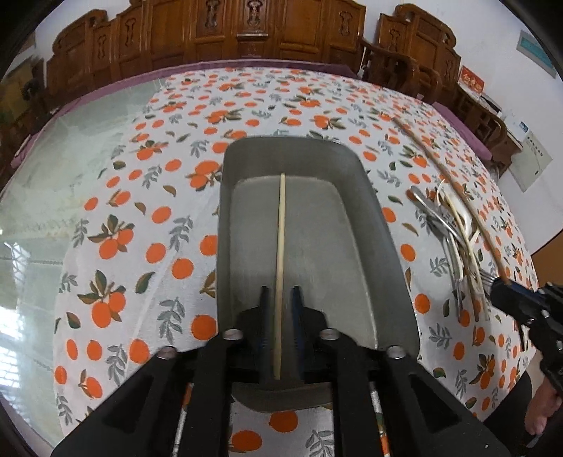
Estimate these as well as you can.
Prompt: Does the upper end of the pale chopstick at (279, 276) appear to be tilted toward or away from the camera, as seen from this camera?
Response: Away from the camera

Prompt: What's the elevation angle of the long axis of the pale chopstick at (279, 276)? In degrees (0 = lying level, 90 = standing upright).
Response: 0°

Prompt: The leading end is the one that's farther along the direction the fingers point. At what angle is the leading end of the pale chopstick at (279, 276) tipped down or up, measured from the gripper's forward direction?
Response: Up by 46°

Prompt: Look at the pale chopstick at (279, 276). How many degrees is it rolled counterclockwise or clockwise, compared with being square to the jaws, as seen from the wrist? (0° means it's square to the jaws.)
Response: Clockwise by 2°

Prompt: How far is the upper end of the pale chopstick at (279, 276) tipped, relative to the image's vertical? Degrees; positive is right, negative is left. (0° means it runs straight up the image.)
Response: 2

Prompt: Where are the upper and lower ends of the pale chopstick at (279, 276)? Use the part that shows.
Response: (283, 173) and (276, 379)

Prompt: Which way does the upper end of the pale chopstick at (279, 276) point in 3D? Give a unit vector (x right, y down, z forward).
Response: [0.03, -0.85, 0.52]

